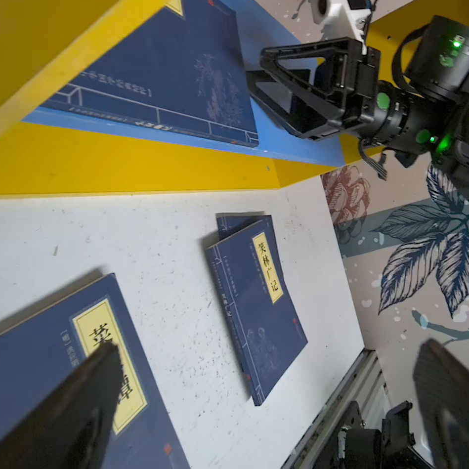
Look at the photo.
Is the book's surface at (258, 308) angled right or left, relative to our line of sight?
Right.

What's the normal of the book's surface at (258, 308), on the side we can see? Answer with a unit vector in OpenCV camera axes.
[0.75, -0.21, -0.62]

